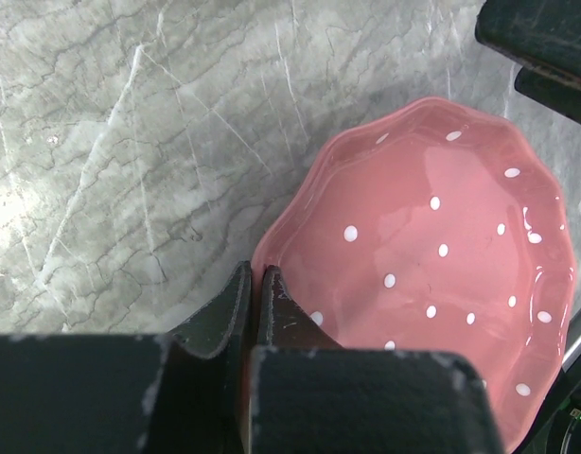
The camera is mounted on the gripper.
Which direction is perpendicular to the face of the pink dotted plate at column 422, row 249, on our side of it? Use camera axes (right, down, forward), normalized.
x=0.42, y=0.12, z=-0.90

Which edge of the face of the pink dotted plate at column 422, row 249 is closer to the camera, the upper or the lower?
upper

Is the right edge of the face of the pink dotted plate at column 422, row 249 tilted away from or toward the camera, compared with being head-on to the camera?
away

